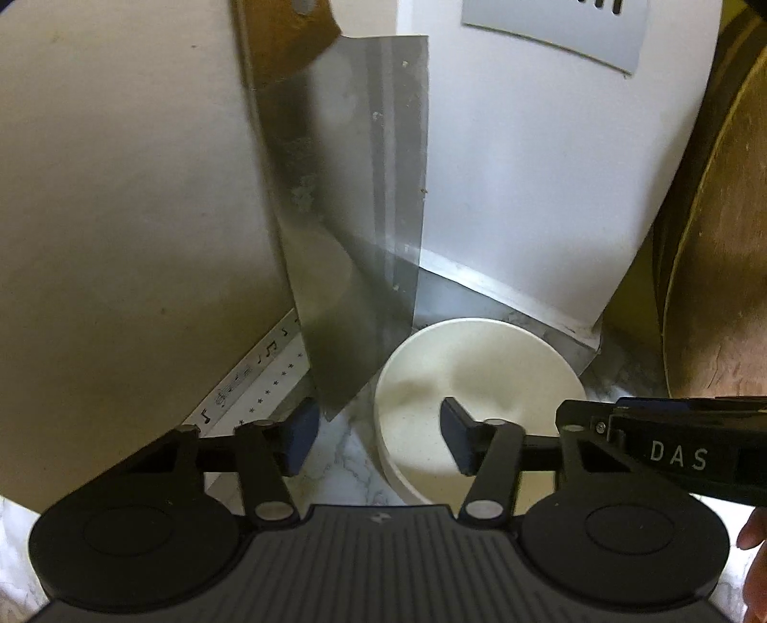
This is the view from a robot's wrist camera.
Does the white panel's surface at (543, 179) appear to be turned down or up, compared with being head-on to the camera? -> Down.
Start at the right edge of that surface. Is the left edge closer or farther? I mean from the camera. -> Farther.
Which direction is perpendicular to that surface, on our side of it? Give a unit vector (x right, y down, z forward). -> (-0.50, 0.63, -0.59)
